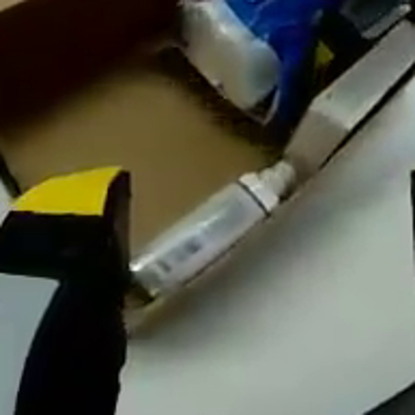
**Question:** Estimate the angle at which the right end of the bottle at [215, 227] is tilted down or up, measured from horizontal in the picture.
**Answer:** 38° up

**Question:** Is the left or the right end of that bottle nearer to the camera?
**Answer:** left

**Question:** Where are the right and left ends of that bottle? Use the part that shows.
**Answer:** [289, 164] and [137, 284]

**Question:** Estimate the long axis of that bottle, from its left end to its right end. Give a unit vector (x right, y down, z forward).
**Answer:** [0.73, -0.59, 0.34]

